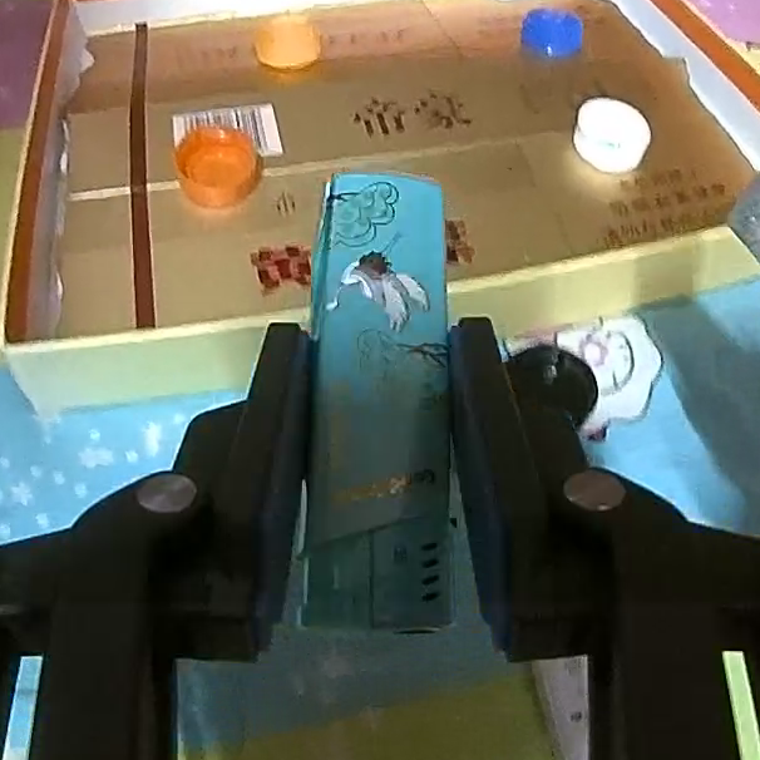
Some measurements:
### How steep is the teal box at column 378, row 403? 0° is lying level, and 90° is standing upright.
12°.

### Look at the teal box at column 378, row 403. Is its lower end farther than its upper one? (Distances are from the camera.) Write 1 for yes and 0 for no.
0

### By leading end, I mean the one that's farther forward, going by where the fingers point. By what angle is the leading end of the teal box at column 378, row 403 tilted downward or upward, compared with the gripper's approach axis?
35° upward.

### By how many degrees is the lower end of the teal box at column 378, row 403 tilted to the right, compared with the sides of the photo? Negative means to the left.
0

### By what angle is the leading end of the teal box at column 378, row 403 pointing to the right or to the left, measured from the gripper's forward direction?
0°.

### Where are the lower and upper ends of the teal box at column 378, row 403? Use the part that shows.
column 377, row 630 and column 379, row 174

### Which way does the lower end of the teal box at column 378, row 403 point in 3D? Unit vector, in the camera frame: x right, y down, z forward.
(0.00, 0.92, -0.38)

